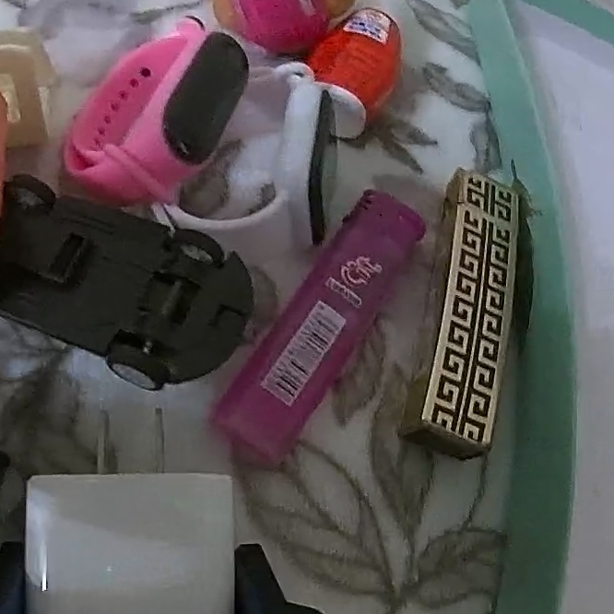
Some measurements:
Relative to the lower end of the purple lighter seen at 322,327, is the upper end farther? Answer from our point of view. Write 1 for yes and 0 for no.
1

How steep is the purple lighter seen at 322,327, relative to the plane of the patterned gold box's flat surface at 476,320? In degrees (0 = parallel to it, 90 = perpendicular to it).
0 degrees

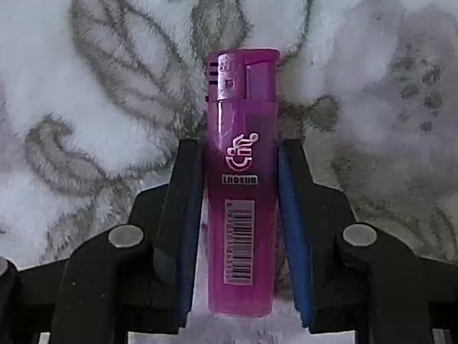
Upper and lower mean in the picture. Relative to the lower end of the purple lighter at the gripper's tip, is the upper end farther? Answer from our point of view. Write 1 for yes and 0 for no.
0

